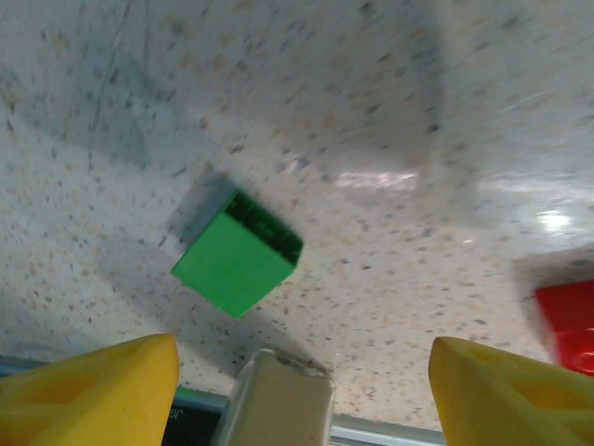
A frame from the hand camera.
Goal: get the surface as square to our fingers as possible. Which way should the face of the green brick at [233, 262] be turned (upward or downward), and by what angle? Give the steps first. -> Normal (right, down, forward): [-0.20, 0.50, -0.84]
Fingers: [0.02, -0.46, 0.89]
Result: Turn it upward by 3 deg.
